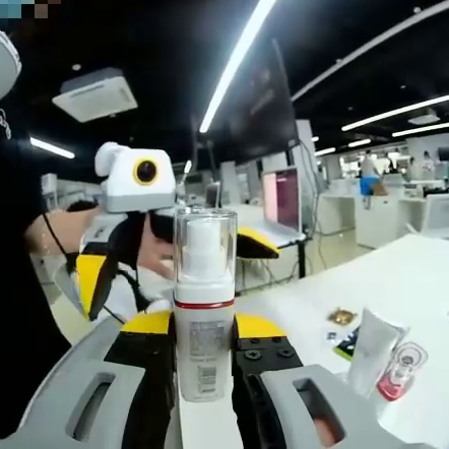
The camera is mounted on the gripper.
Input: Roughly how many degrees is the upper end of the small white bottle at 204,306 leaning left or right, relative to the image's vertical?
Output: left by 1 degree
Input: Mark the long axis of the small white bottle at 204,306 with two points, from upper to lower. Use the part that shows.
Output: 203,208 and 205,401
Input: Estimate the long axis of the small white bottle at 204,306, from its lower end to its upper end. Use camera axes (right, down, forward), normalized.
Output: x=-0.01, y=-1.00, z=-0.02
